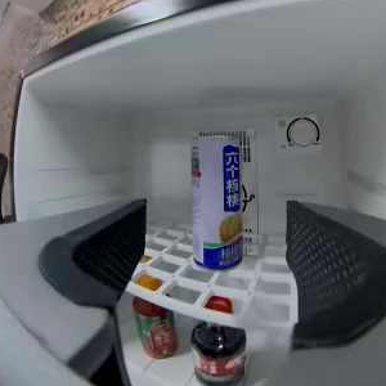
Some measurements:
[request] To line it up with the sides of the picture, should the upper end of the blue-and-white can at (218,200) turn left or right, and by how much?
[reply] turn it right by 1 degree
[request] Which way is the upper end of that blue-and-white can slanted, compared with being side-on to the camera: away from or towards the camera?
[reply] towards
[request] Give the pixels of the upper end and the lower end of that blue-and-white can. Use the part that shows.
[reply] (216,135) and (219,270)
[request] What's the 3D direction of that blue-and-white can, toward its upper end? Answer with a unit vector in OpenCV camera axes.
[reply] (-0.03, -0.97, -0.25)
